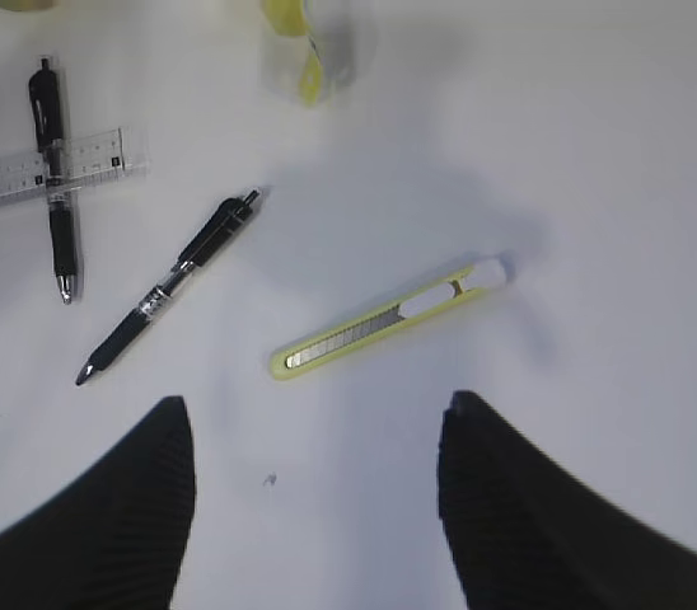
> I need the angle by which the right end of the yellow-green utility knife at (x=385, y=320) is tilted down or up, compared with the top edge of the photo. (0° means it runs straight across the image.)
24 deg up.
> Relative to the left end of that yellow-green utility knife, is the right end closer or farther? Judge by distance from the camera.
Closer.
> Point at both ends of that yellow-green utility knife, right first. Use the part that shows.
(x=504, y=267) and (x=271, y=371)
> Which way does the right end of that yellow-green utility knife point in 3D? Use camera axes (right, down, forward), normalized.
(0.88, -0.41, -0.25)
